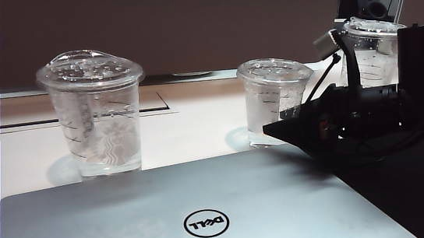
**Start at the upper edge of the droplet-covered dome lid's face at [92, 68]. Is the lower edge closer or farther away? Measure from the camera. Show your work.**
Normal (right, down, forward): (0.02, -0.87, -0.49)
Result: closer

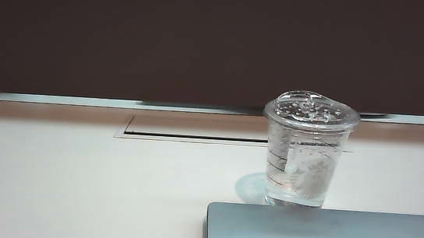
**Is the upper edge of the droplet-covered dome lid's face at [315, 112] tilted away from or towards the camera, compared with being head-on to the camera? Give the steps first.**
Normal (right, down, forward): (0.04, -0.89, -0.45)
Result: away from the camera

